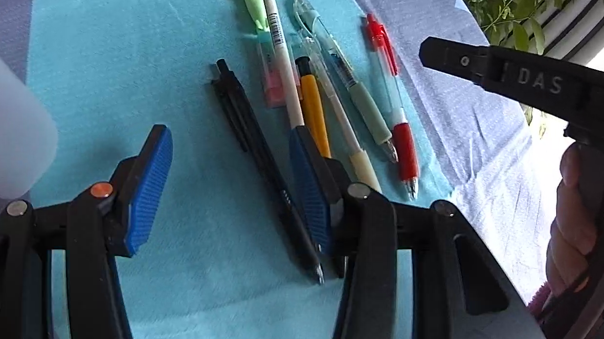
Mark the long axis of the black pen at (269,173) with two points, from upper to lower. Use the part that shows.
(216,61) and (323,283)
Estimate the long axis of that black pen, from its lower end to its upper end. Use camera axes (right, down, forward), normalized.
[-0.45, -0.89, -0.01]
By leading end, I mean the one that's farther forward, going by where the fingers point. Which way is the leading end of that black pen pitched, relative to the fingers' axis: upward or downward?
up
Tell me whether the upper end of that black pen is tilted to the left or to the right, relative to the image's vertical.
left
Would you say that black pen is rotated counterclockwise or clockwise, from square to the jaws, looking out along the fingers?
CCW
